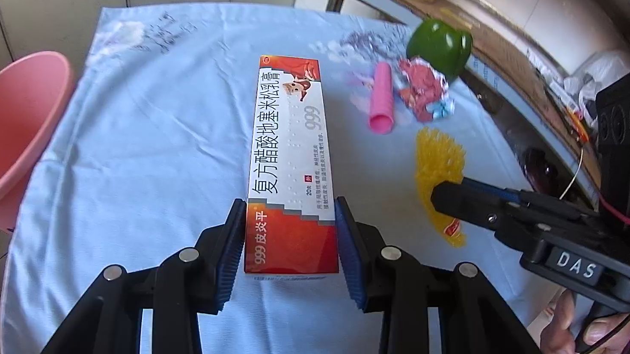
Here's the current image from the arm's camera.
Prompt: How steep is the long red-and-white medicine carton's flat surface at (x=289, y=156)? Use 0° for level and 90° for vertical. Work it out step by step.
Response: Normal (right, down, forward): x=0.21, y=-0.45, z=-0.87
Up: x=0.26, y=-0.51, z=-0.82
Result: 6 deg.

